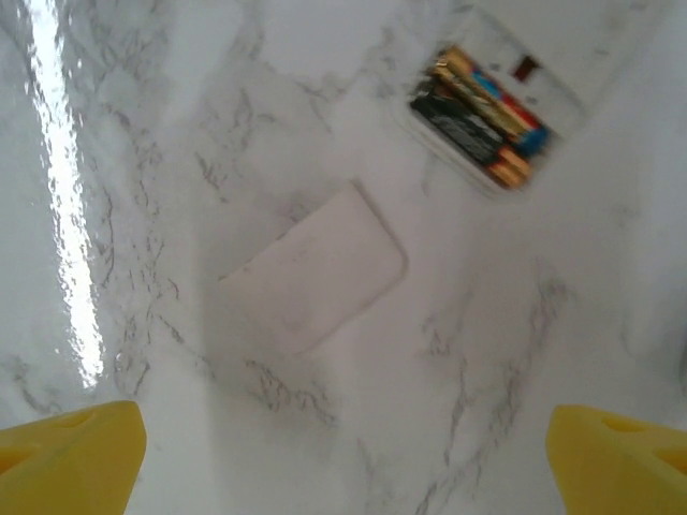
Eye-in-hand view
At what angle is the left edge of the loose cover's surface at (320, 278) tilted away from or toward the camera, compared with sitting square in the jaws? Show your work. Normal (right, down, forward): (0.17, 0.23, -0.96)
Line between the fingertips: (1.00, 0.00, -0.01)
Result: 11 degrees toward
